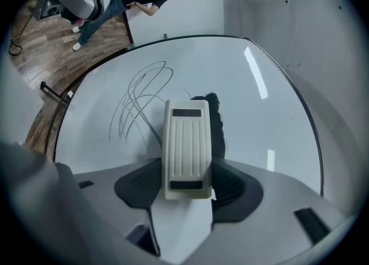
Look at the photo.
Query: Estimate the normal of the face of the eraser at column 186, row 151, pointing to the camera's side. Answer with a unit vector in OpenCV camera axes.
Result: x=0.02, y=-0.12, z=-0.99
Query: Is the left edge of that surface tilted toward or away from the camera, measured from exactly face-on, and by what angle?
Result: 3 deg toward the camera
